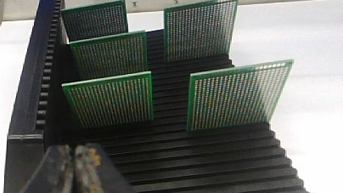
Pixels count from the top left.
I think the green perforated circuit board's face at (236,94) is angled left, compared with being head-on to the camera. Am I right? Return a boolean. False
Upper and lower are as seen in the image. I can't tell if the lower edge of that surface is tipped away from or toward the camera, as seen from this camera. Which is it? Away from the camera.
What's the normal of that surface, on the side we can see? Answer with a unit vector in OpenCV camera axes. (0.22, 0.83, -0.52)
